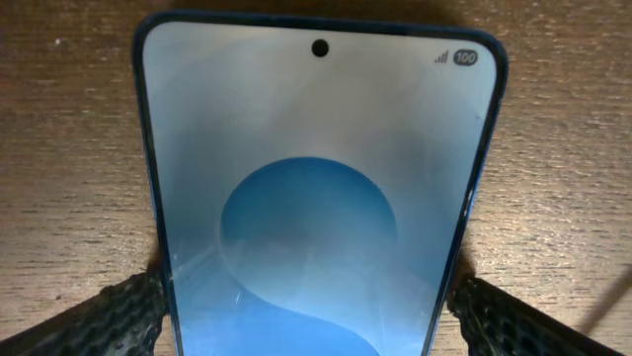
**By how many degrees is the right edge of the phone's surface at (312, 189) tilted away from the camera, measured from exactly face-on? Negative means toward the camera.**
-2

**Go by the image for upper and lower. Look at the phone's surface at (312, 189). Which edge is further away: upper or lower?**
Lower.

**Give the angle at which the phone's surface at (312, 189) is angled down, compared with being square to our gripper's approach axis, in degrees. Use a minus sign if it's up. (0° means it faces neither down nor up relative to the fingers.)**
-3

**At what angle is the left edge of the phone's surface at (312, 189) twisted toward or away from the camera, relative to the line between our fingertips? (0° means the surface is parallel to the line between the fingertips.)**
1 degree away.

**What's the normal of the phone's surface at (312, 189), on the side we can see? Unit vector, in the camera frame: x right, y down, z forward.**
[-0.02, 0.39, -0.92]

